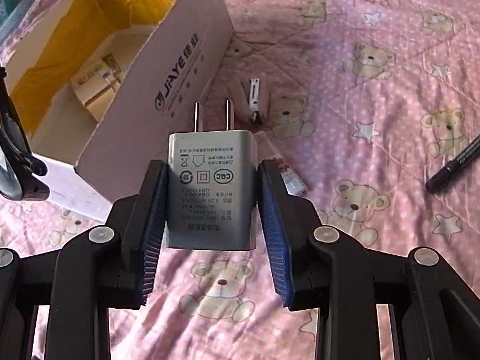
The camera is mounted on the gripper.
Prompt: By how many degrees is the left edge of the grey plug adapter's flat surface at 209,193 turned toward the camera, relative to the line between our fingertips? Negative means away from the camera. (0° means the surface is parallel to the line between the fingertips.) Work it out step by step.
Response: Normal (right, down, forward): (-0.18, -0.12, -0.98)
Line between the fingertips: (1.00, -0.01, 0.09)
Result: -16

